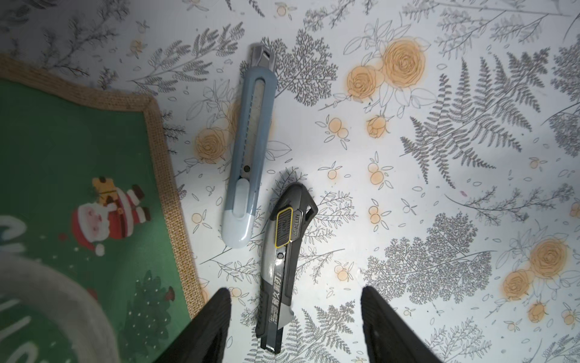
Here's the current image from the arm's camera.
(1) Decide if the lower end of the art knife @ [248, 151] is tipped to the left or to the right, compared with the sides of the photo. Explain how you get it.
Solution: Ends: lower [232, 247]; upper [266, 46]
Result: To the left.
